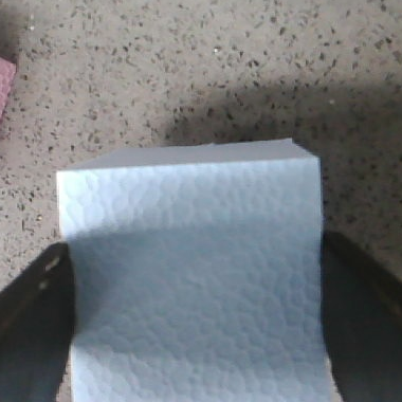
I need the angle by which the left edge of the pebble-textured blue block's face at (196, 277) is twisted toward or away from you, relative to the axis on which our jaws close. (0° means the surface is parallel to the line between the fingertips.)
1° away

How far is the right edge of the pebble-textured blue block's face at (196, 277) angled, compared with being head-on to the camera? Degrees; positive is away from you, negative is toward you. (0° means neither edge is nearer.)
-2

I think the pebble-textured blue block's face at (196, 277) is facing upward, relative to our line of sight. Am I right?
no

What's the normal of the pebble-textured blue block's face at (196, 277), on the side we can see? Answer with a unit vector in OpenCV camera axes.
x=-0.02, y=0.17, z=-0.99

